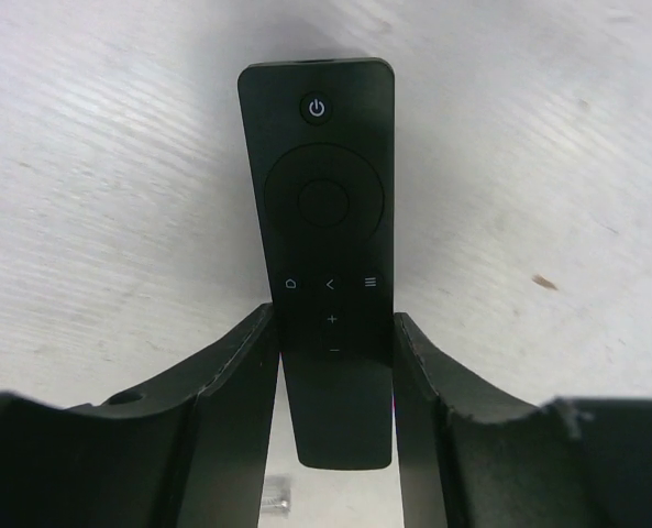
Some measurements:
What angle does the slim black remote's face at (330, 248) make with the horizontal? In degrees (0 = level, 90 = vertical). 9°.
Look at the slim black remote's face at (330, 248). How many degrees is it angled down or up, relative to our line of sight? Down by 27°.
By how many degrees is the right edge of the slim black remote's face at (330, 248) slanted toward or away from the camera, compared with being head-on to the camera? Toward the camera by 4°.
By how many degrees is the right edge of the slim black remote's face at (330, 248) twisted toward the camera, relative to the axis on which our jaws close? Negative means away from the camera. 0
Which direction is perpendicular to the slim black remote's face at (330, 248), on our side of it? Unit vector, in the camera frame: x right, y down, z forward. x=-0.07, y=0.49, z=-0.87
